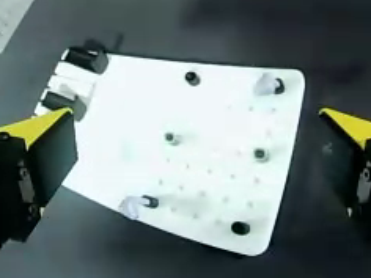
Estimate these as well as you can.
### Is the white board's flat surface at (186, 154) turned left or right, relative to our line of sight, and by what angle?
left by 25°

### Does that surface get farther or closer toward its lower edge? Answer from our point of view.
closer

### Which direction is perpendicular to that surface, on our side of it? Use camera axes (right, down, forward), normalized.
(-0.41, -0.30, -0.86)

